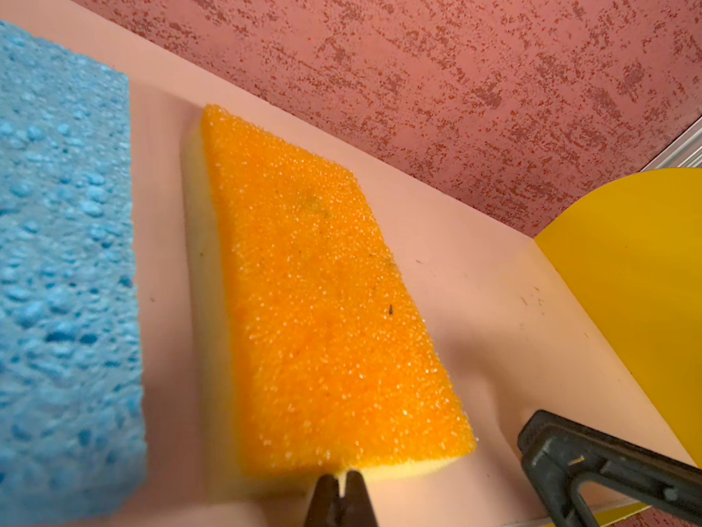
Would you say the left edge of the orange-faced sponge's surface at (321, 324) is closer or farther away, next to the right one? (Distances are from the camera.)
Closer
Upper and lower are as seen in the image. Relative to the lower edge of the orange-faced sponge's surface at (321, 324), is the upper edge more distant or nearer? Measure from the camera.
More distant
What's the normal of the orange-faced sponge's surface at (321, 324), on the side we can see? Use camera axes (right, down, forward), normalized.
x=0.60, y=-0.61, z=-0.51
